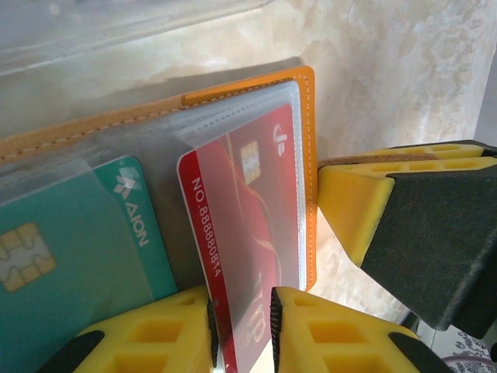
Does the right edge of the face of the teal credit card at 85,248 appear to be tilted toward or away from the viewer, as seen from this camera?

away

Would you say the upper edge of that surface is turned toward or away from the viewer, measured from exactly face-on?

toward

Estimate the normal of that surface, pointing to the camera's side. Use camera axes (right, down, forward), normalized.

(0.71, 0.22, -0.66)

